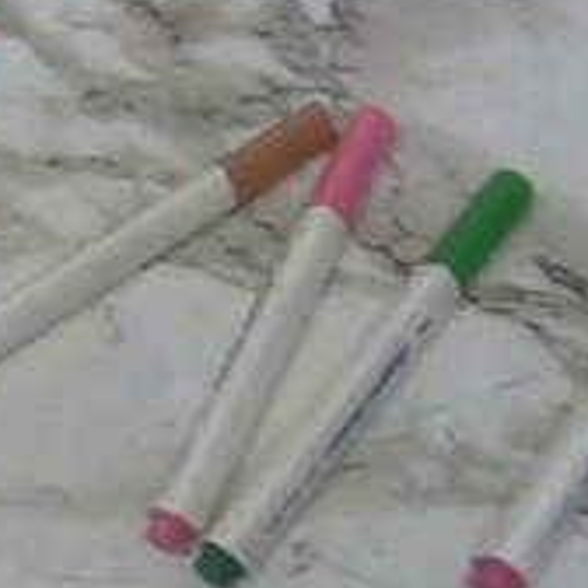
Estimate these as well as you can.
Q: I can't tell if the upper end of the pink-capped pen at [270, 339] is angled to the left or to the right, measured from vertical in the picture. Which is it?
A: right
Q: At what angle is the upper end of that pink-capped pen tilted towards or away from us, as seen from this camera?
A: 22 degrees away
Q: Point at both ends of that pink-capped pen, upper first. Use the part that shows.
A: [381, 110] and [166, 551]
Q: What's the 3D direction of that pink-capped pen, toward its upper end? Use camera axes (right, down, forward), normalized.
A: x=0.39, y=-0.84, z=0.39
